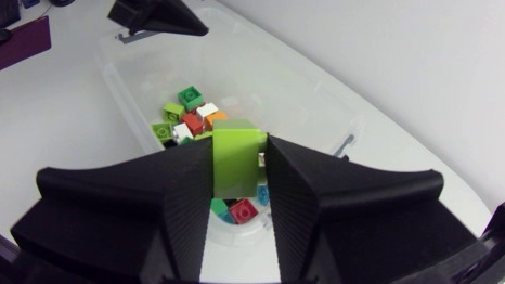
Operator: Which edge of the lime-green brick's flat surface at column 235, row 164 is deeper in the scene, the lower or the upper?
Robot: lower
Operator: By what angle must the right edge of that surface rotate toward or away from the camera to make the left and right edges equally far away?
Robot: turn it toward the camera by 1 deg
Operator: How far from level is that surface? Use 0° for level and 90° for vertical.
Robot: 50 deg
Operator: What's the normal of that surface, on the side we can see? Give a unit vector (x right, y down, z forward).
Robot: [0.09, 0.26, -0.96]
